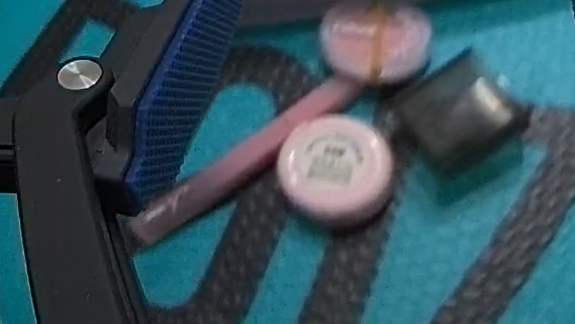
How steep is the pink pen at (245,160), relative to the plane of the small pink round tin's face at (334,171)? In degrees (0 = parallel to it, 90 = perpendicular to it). 3 degrees
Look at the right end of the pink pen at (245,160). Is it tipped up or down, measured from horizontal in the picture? up
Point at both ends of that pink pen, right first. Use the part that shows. (353,71) and (133,242)
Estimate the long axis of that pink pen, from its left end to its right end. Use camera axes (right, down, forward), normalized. (0.75, -0.66, 0.03)
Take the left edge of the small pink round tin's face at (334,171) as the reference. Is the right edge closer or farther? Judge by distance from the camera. closer
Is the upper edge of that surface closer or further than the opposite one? further
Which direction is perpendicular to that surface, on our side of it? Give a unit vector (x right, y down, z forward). (-0.20, -0.34, -0.92)
